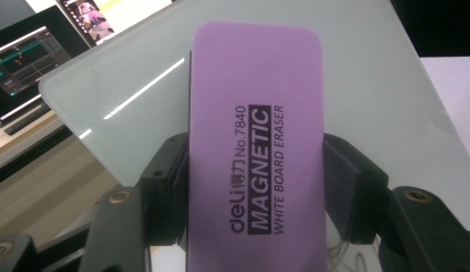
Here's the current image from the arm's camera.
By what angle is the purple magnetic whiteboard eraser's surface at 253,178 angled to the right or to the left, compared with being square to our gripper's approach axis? Right by 9 degrees.
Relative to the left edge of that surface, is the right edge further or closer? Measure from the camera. Further.
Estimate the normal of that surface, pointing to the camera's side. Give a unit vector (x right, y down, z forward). x=0.17, y=-0.12, z=-0.98
